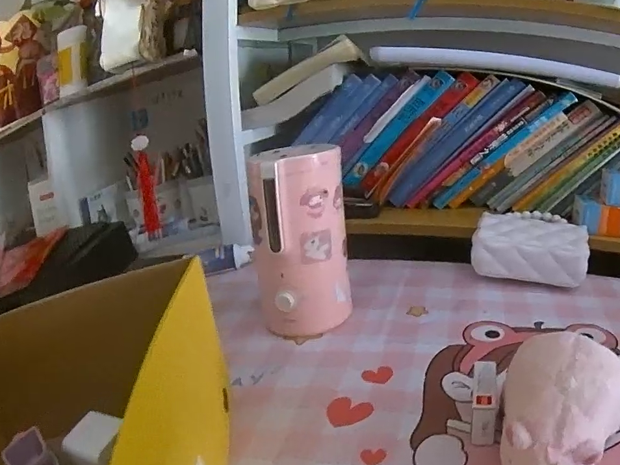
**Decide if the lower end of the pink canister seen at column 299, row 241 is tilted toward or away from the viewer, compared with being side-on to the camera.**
Away from the viewer

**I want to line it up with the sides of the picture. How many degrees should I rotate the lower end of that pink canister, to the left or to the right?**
Turn it to the left by 8°

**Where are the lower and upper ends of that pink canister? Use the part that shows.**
column 314, row 335 and column 289, row 147

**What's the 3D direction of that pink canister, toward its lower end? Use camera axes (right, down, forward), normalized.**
[0.14, 0.95, 0.28]

